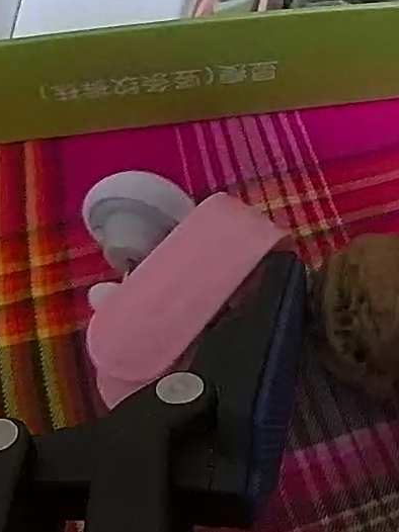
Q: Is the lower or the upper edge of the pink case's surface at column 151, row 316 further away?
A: Upper
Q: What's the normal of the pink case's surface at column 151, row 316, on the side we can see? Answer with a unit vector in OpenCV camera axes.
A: [-0.01, -0.47, -0.89]
